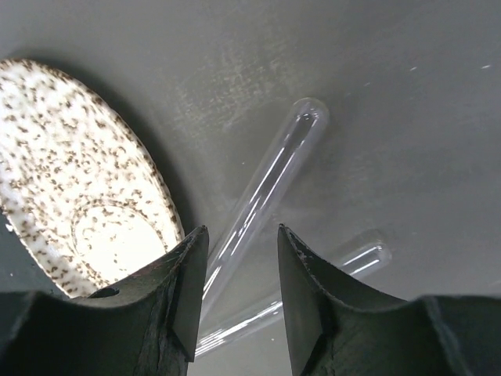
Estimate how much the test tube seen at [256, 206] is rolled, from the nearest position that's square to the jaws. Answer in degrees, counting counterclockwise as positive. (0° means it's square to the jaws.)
-27
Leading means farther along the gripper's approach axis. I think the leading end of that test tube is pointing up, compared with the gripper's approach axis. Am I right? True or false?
True
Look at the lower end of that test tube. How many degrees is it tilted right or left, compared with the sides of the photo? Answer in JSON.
{"direction": "left", "degrees": 30}
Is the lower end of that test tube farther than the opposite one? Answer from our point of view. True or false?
True
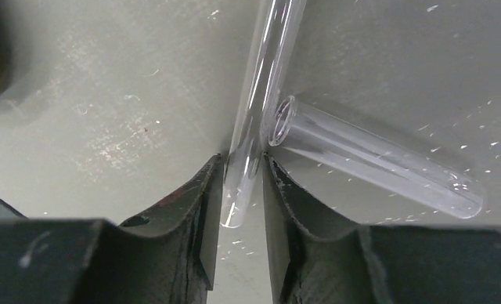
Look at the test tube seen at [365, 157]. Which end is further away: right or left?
The right end
